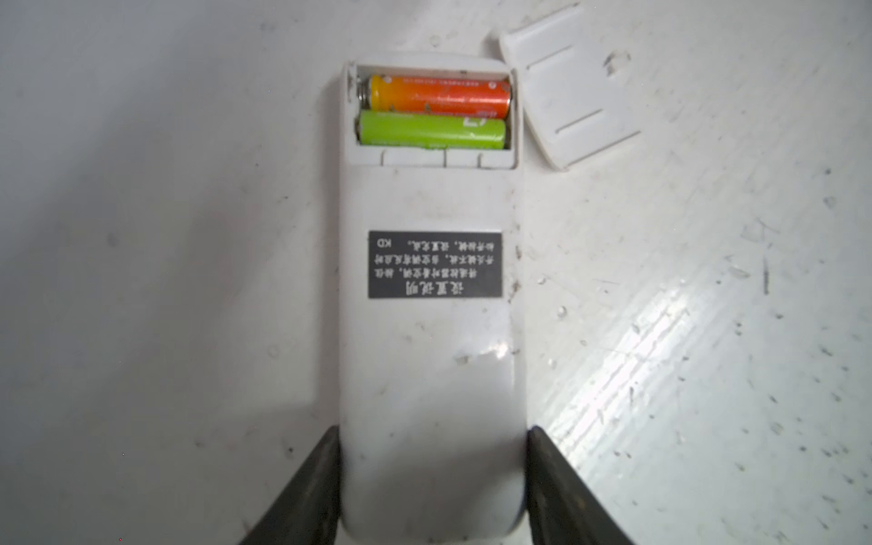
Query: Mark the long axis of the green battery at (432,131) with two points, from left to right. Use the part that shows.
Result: (358,127) and (506,136)
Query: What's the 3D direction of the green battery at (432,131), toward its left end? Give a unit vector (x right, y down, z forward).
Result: x=-1.00, y=-0.03, z=-0.07
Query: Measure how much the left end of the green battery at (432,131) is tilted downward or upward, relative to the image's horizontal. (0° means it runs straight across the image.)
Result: up by 4 degrees
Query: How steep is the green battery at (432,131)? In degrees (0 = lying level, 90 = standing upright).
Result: 6 degrees
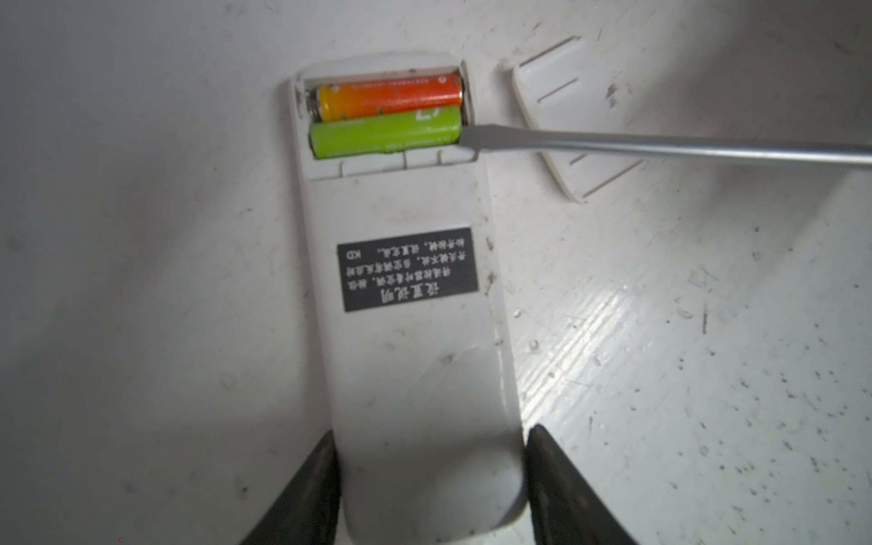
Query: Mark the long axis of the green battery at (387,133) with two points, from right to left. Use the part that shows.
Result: (461,124) and (310,142)
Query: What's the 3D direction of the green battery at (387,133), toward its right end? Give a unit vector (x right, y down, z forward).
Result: x=0.98, y=-0.16, z=0.11
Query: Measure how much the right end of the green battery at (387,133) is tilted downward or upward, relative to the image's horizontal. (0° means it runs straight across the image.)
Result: up by 7 degrees
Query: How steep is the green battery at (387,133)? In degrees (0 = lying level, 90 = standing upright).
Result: 0 degrees
